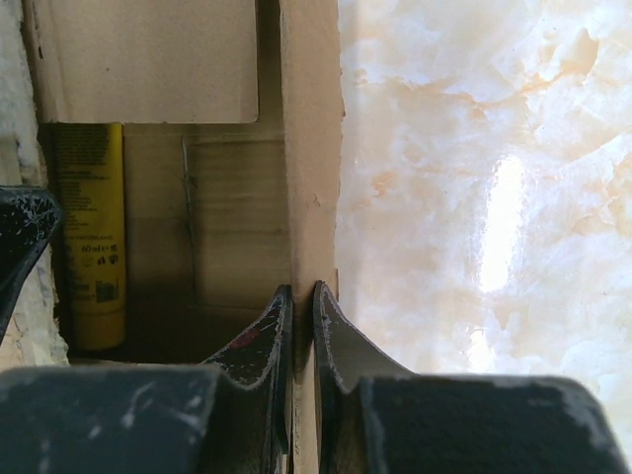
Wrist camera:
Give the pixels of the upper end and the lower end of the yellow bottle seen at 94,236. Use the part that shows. 88,122 and 100,349
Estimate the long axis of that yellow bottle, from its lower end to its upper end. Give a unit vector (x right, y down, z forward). (0.04, -0.99, -0.16)
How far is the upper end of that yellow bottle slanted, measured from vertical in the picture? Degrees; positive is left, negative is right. 3
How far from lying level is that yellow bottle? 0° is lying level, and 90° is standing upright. 3 deg
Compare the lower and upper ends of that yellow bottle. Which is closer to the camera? the upper end
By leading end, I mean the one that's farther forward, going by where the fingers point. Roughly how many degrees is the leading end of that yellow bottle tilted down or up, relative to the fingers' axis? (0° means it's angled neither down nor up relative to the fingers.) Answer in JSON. {"direction": "up", "degrees": 49}
